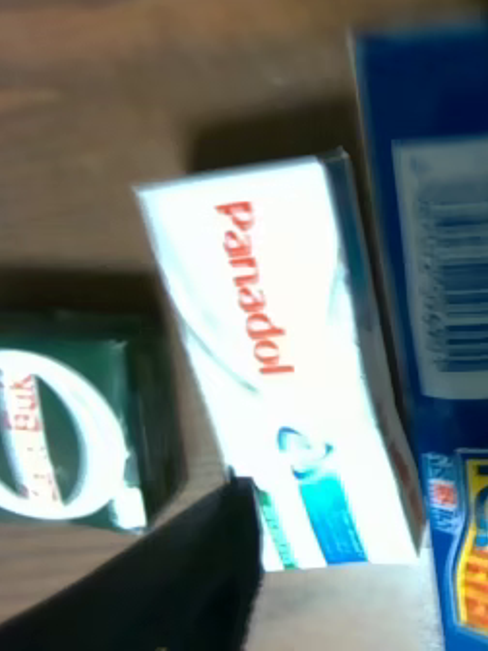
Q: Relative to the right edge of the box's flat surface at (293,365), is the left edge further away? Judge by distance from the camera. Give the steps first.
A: Normal (right, down, forward): [-0.39, 0.35, -0.85]
Result: yep
